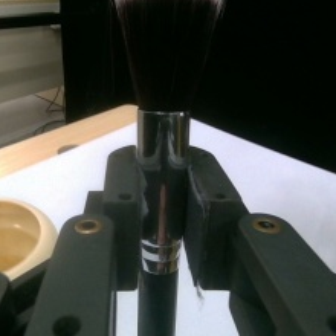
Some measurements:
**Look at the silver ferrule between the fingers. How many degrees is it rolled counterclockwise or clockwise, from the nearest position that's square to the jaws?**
0 degrees

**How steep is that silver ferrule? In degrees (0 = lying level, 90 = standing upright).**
76 degrees

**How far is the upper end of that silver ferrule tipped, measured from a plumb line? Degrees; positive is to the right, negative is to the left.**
-8

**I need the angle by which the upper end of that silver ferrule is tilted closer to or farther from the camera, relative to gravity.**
Farther from the camera by 12 degrees

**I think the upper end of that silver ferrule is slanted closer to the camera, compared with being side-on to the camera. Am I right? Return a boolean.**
True

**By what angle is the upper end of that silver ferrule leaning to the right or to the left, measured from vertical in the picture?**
To the right by 2 degrees

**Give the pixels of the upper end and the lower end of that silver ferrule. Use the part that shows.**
(166, 111) and (160, 273)

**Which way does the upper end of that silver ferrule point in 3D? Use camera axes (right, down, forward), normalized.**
[0.04, -0.94, -0.33]

